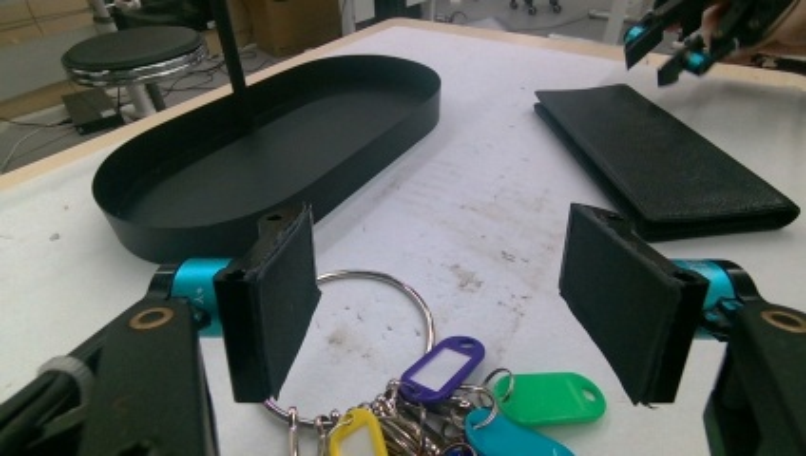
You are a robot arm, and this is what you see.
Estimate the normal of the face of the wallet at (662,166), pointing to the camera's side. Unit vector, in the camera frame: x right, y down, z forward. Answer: (-0.03, -0.76, -0.65)
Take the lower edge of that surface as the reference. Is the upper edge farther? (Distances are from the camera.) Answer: yes
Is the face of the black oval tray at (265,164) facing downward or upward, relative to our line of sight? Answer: up
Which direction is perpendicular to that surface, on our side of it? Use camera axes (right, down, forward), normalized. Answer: (-0.01, -0.75, -0.66)
